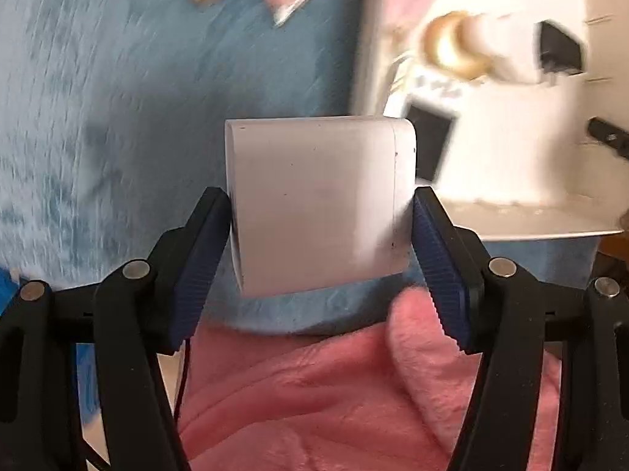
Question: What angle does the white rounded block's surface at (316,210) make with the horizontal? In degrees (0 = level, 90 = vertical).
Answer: 10°

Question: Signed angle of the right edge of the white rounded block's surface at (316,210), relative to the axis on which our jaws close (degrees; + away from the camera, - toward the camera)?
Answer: 16

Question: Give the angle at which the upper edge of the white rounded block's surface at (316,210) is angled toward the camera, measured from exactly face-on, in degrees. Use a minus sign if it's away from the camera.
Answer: 13

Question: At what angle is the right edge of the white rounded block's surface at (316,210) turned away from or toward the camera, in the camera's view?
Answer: away from the camera by 17°

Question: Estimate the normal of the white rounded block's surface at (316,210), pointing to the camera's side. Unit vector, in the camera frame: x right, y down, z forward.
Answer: x=0.29, y=0.28, z=-0.92

